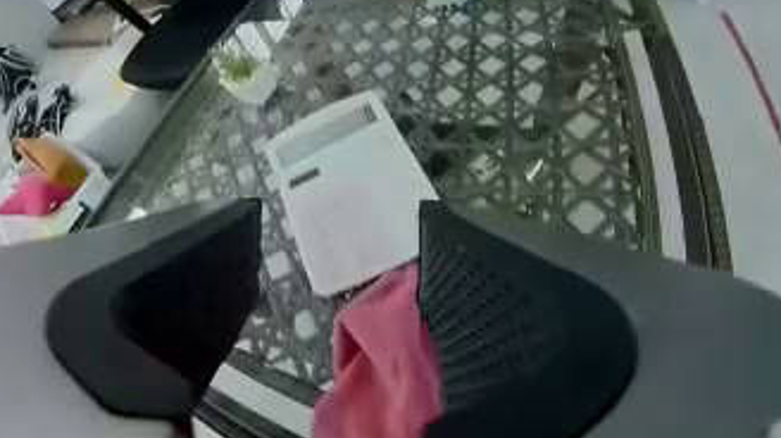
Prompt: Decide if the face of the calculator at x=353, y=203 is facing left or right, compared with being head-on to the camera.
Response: Left

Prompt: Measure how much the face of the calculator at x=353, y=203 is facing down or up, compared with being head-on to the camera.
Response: 16 degrees up

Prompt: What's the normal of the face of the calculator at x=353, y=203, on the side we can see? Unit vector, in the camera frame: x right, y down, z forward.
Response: x=-0.17, y=-0.23, z=-0.96

